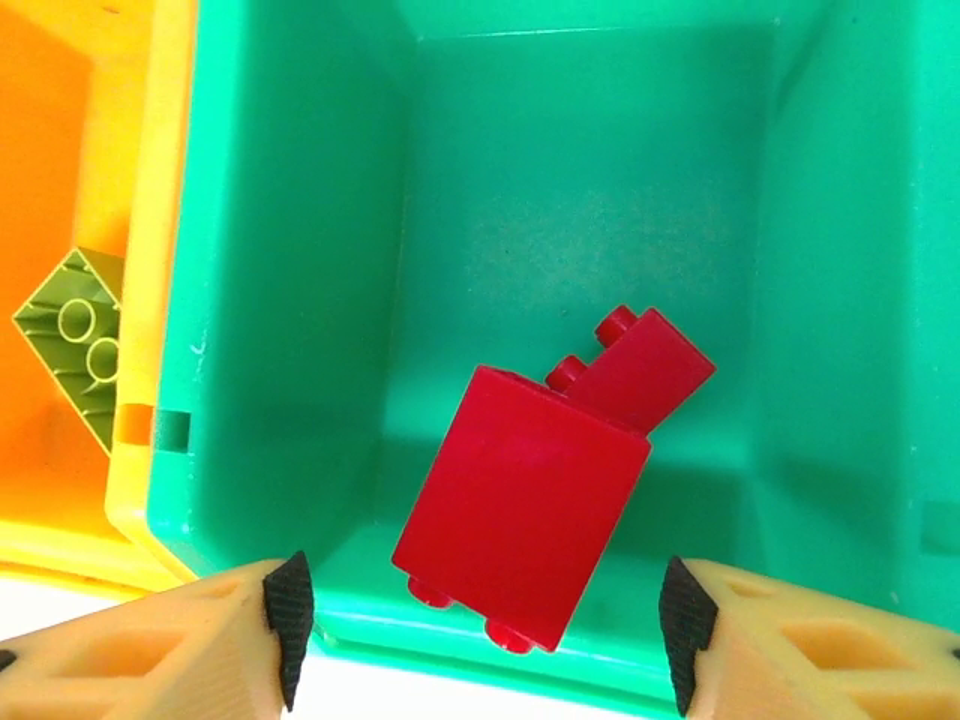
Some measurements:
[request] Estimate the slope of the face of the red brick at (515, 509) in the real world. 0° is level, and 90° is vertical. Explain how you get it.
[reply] Normal (right, down, forward): x=-0.19, y=-0.05, z=-0.98
Up: x=-0.22, y=-0.05, z=-0.97
Result: 1 degree
